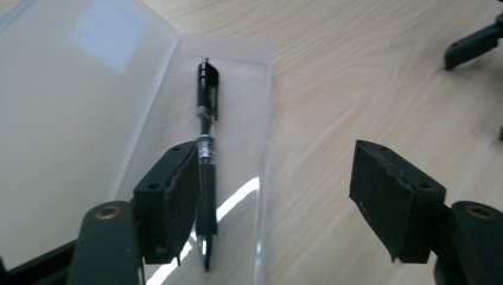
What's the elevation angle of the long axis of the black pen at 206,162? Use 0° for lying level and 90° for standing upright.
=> 0 deg
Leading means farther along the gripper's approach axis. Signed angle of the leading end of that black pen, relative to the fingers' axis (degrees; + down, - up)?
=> -39
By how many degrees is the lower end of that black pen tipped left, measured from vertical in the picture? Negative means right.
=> 0
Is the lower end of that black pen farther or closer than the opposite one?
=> closer
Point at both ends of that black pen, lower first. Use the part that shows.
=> 206,271 and 207,58
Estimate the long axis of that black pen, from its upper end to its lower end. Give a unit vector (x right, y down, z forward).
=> [0.09, 0.83, -0.54]
